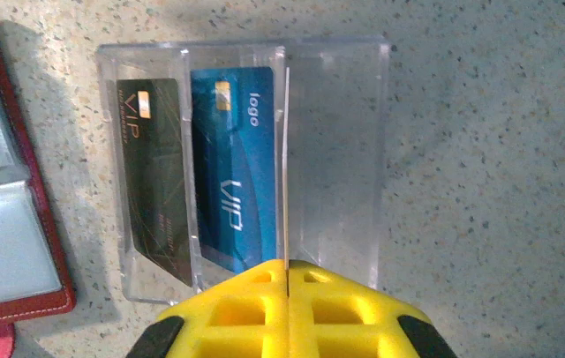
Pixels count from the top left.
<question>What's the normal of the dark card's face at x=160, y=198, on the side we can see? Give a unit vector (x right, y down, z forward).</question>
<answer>[-0.50, 0.25, -0.83]</answer>
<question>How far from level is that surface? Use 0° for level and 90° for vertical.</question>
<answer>31 degrees.</answer>
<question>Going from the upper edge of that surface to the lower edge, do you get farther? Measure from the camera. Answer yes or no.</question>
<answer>Yes.</answer>
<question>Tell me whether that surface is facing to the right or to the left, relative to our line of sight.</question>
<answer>Left.</answer>
